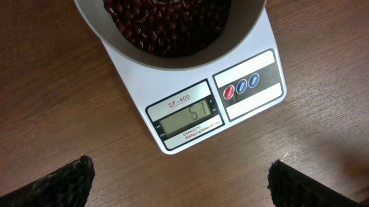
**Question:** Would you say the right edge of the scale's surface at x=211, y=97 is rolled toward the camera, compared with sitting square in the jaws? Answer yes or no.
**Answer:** No

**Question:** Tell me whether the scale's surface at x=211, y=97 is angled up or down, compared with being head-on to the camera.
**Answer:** Down

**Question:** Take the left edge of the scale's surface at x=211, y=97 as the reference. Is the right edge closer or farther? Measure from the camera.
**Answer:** Farther

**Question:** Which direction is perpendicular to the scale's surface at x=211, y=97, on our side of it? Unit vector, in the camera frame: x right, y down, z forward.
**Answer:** (0.17, 0.28, -0.95)

